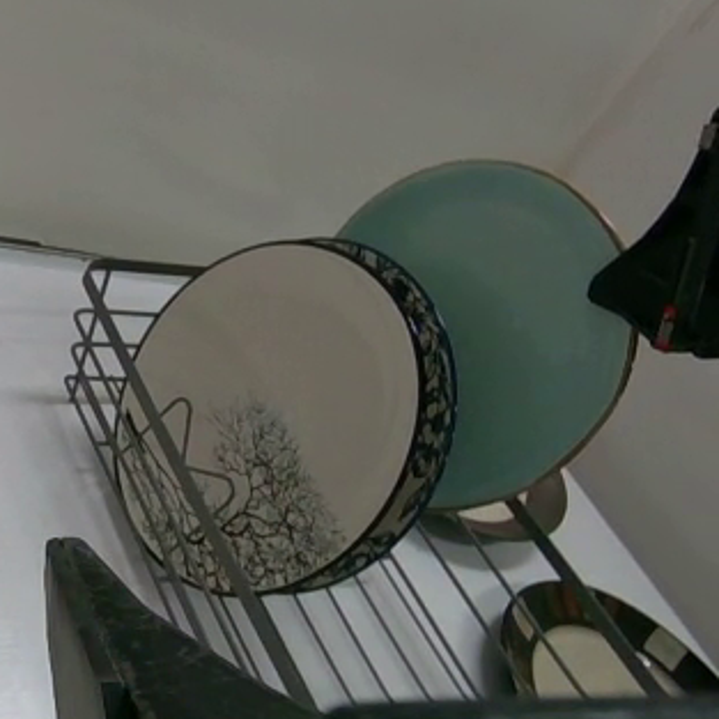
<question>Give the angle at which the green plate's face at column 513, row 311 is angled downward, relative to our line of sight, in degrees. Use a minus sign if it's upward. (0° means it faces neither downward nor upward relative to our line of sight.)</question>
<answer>-9</answer>
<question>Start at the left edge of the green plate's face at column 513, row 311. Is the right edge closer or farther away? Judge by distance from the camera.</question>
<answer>closer</answer>
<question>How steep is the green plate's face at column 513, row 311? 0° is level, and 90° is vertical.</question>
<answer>81 degrees</answer>
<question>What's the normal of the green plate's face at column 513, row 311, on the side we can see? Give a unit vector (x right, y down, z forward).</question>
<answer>[-0.53, -0.11, -0.84]</answer>
